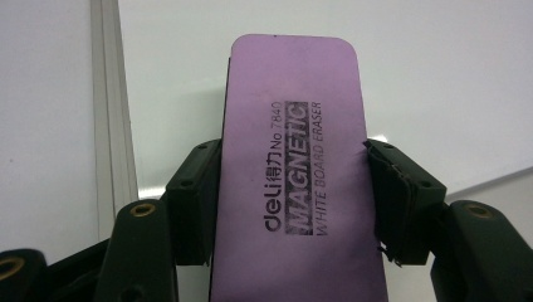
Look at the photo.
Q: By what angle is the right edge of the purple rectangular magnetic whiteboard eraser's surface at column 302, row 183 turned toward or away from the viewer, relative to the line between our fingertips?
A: 3 degrees away from the viewer
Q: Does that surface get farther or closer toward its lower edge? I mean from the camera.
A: closer
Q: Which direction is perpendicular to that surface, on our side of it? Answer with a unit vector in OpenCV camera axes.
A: x=0.06, y=-0.38, z=-0.92
